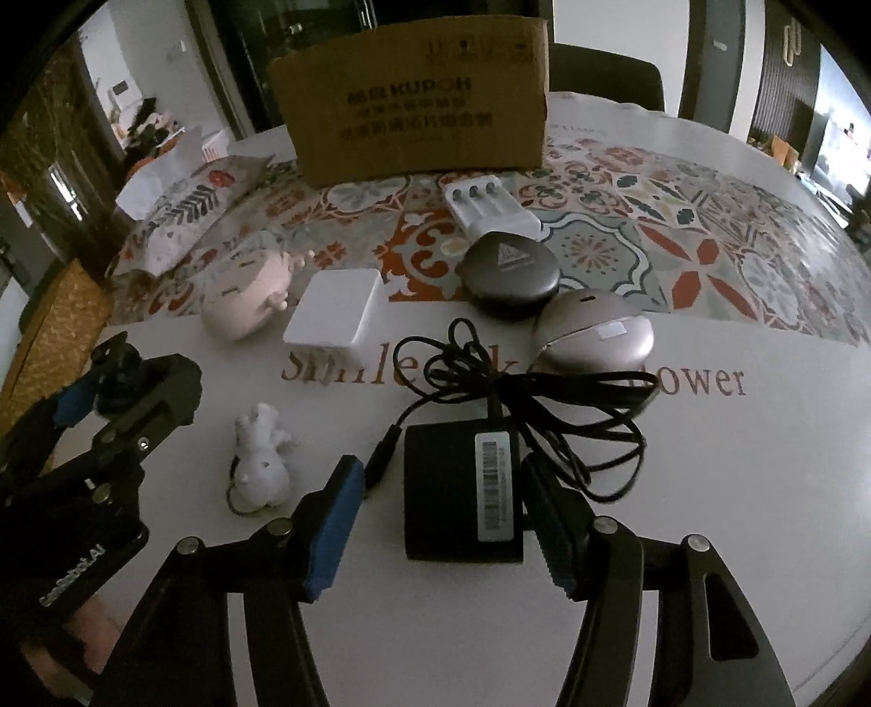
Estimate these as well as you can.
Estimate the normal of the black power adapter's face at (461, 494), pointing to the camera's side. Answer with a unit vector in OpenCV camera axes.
(-0.10, -0.44, -0.89)

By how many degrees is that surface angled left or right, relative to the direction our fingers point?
Left by 7 degrees

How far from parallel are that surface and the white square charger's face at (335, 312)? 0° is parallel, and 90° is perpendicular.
7 degrees

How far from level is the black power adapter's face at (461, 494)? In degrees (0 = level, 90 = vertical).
7 degrees

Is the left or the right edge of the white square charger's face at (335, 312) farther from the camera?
Left

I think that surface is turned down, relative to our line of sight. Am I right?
No

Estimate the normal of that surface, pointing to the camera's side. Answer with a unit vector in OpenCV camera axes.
(-0.13, -0.54, -0.83)

